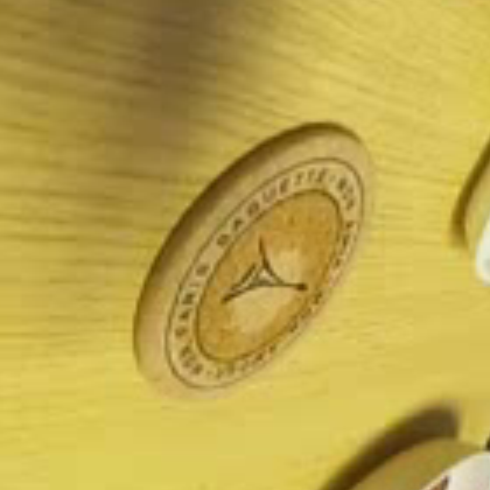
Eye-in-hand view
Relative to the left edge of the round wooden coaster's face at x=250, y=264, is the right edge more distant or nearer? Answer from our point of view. More distant.
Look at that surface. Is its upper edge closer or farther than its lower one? Closer.
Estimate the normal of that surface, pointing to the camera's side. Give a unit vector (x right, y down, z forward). [0.73, 0.46, -0.50]
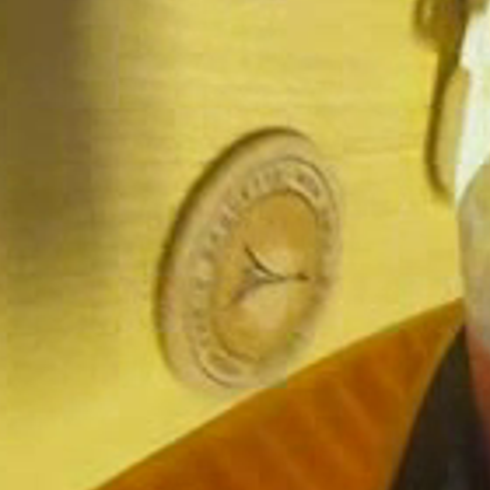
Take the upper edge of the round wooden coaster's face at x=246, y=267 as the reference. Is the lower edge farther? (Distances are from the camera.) Yes.
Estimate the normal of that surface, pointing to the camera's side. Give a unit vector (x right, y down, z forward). [0.81, 0.18, -0.57]
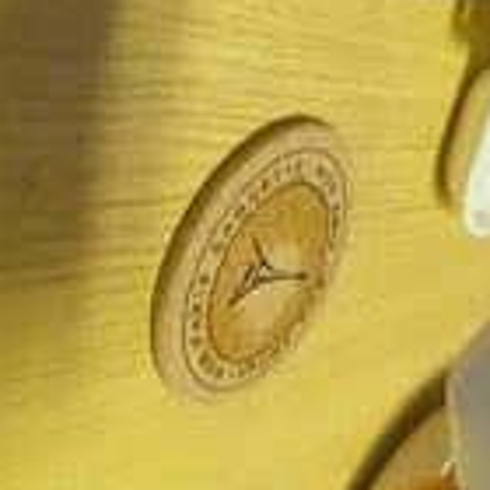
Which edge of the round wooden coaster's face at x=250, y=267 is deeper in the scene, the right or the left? Right.
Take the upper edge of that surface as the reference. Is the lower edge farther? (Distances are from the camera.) Yes.
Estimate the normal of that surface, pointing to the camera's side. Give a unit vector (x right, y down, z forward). [0.79, 0.32, -0.52]
